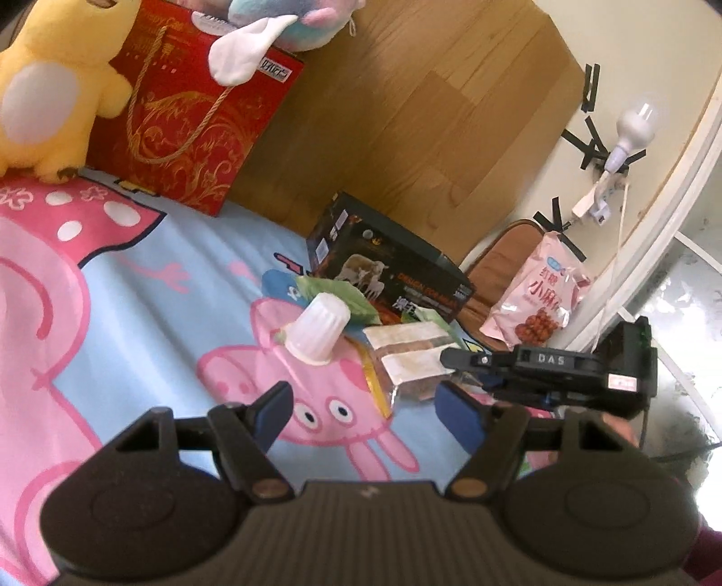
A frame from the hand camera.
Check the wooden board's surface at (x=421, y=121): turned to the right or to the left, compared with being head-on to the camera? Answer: Right.
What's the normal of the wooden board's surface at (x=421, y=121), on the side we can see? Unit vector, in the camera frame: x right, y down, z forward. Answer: [0.18, 0.54, -0.82]
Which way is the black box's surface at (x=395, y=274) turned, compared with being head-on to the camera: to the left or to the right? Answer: Right.
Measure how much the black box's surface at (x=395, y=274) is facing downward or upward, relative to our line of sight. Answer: 29 degrees down.
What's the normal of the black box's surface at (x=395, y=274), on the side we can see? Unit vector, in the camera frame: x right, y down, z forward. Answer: [0.24, 0.51, -0.83]
